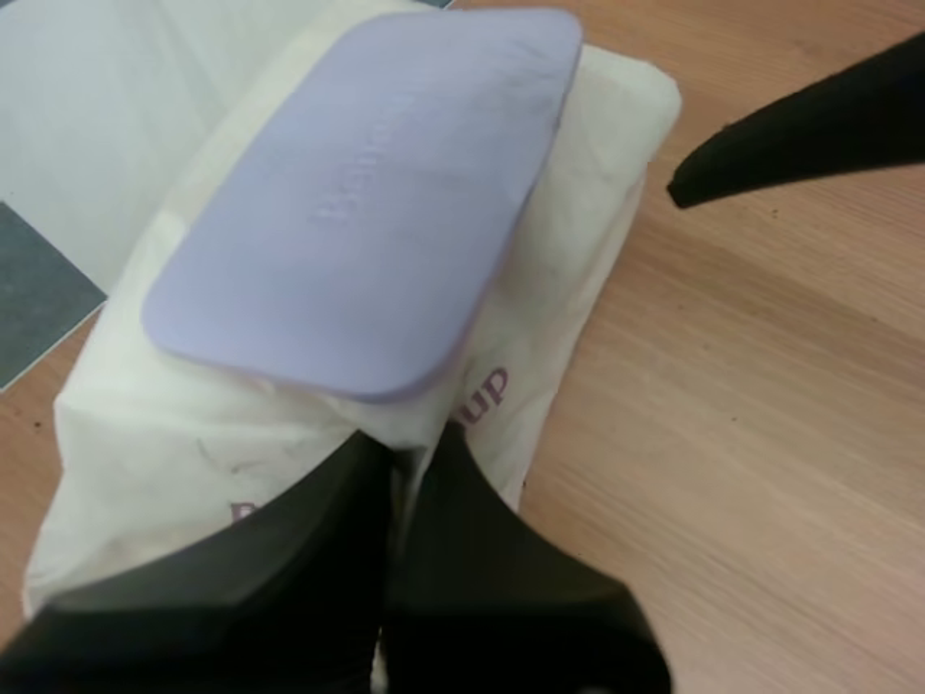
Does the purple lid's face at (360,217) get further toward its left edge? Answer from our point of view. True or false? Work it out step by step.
Normal (right, down, forward): x=-0.14, y=-0.49, z=-0.86
Result: True.
